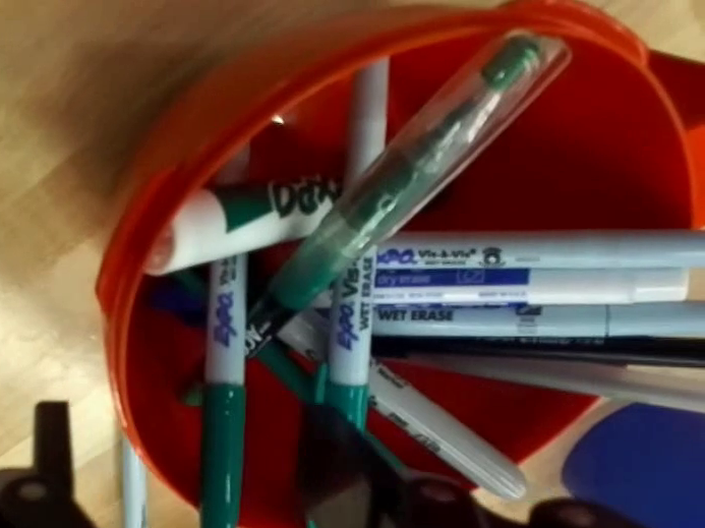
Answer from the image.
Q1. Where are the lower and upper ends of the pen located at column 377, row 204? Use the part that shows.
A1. column 238, row 343 and column 549, row 32

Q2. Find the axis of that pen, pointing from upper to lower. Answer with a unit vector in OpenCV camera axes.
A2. [-0.62, 0.63, 0.47]

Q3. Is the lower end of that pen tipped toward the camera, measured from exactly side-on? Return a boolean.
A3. False

